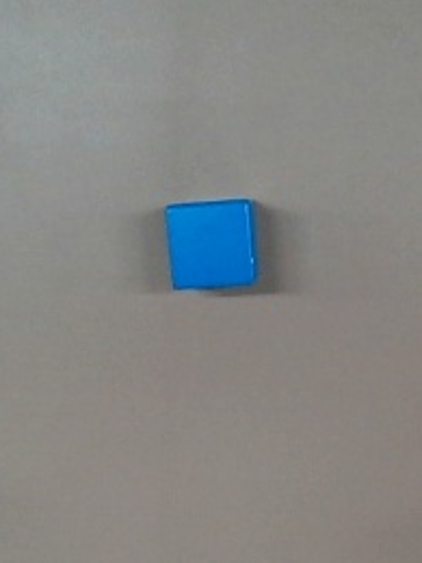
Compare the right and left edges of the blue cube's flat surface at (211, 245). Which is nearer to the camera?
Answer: Right.
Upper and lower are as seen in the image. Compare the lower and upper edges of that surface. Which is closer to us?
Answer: Upper.
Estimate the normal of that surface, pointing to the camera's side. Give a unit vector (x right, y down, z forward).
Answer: x=-0.17, y=0.20, z=-0.97
